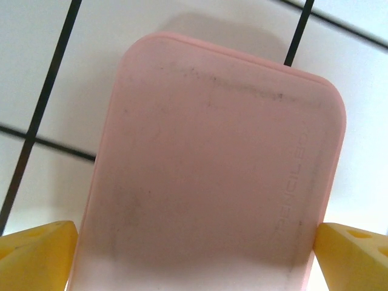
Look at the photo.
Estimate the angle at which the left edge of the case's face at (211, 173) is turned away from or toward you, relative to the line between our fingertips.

Toward by 5 deg.

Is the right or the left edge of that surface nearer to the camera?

Left.

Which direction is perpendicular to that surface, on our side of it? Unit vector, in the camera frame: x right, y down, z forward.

(0.08, 0.06, -0.99)

